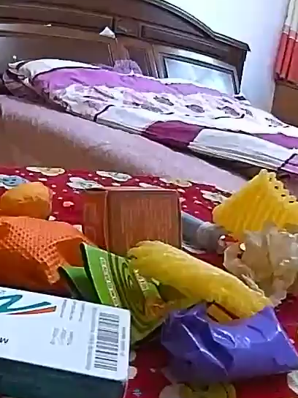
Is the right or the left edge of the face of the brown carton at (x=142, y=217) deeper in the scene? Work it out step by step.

Normal (right, down, forward): x=0.47, y=-0.02, z=-0.88
Result: Right

